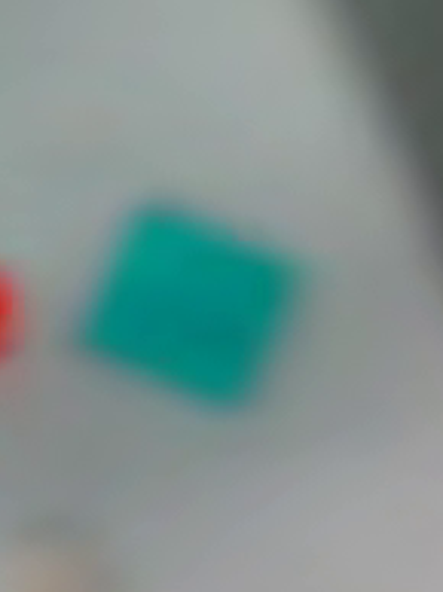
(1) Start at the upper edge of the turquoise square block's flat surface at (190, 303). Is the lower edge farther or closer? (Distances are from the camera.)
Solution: closer
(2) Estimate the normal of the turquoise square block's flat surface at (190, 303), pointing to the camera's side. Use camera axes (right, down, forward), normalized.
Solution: x=0.19, y=-0.36, z=-0.91
